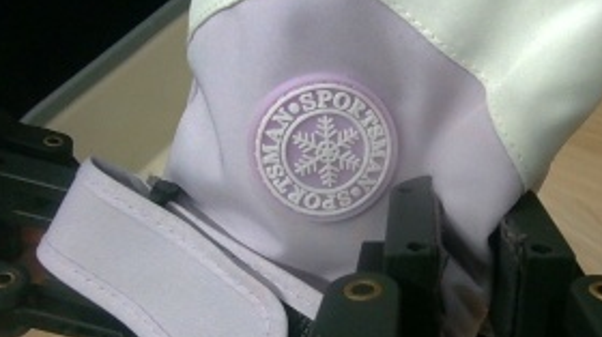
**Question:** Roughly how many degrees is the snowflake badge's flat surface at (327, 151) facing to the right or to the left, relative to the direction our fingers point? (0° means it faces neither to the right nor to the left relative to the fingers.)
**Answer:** 0 degrees.

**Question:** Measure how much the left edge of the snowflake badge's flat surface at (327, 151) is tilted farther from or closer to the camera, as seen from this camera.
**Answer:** Farther by 9 degrees.

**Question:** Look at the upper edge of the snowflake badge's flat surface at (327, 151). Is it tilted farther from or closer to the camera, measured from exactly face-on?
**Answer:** Closer.

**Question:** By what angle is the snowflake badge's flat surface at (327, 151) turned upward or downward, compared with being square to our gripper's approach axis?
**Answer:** 0 degrees.

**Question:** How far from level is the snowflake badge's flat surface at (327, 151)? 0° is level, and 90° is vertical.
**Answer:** 54 degrees.

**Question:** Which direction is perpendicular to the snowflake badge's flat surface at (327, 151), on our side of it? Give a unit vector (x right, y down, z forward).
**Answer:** (-0.21, 0.26, -0.94)

